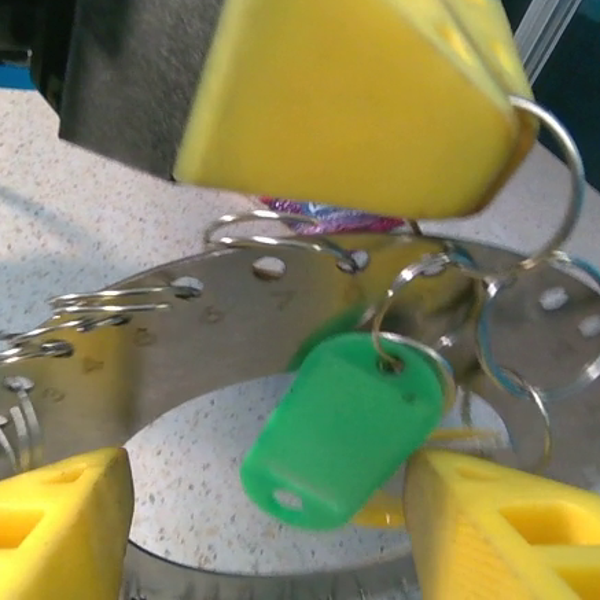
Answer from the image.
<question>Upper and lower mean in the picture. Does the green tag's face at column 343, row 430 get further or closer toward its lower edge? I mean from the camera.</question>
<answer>further</answer>
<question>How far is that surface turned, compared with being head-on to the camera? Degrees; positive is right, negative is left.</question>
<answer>-6</answer>
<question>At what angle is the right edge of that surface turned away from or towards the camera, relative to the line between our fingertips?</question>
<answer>13 deg towards the camera</answer>
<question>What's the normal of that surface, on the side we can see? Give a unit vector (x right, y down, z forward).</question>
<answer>[-0.16, 0.31, -0.94]</answer>
